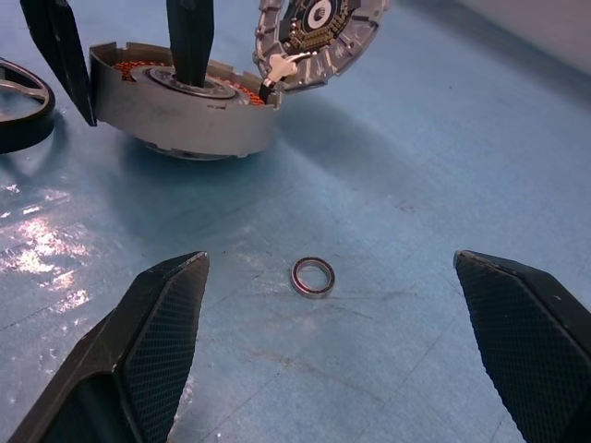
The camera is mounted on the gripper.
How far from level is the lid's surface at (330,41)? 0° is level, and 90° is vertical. 76 deg
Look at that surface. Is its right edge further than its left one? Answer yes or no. no
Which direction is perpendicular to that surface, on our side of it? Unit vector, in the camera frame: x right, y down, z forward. x=-0.56, y=0.32, z=-0.77
